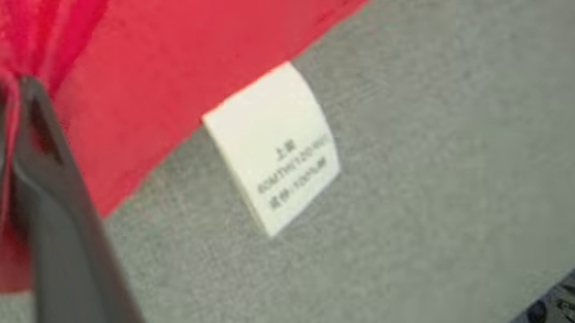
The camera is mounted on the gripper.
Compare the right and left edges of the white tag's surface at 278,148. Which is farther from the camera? right
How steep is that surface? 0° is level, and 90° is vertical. 1°
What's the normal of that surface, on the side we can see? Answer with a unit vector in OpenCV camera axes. x=0.63, y=0.10, z=-0.77
